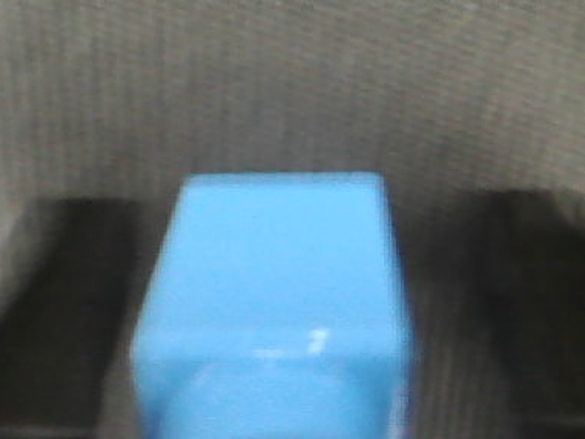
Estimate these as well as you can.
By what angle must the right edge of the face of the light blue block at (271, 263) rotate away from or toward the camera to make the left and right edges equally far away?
Turn it away from the camera by 5 degrees
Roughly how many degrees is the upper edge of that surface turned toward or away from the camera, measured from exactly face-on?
Away from the camera by 56 degrees
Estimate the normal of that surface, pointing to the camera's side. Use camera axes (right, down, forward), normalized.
x=-0.04, y=-0.86, z=-0.51
